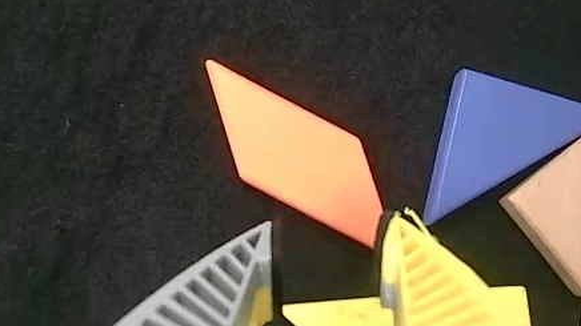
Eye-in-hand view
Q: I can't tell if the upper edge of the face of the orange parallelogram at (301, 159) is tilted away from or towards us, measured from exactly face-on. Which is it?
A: Away from us
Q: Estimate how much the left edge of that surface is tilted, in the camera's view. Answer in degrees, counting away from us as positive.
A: -4
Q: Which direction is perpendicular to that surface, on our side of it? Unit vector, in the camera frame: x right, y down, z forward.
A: x=0.06, y=-0.15, z=-0.99
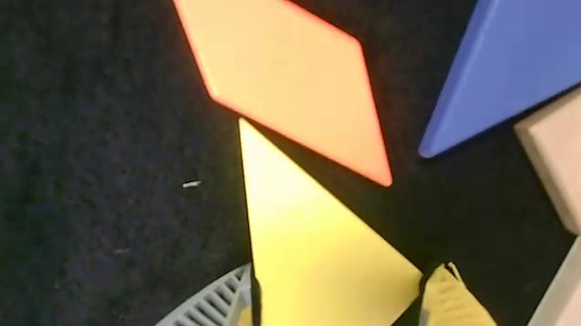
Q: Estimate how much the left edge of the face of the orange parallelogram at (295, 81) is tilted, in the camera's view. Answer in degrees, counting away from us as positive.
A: -3
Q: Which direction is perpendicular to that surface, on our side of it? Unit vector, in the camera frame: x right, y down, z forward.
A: x=0.04, y=0.24, z=-0.97
